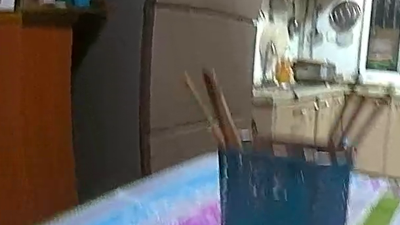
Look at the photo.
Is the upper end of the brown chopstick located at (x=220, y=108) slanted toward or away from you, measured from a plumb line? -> Toward me
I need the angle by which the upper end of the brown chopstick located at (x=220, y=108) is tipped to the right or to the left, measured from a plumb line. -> 21° to the left
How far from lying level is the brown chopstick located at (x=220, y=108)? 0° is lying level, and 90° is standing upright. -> 62°
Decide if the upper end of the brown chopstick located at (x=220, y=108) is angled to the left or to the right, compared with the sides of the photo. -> To the left
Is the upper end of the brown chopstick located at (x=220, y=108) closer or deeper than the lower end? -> Closer
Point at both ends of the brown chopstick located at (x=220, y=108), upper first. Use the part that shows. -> (x=206, y=68) and (x=235, y=147)
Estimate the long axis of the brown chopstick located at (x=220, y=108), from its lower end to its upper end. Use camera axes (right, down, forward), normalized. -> (-0.36, -0.83, -0.42)
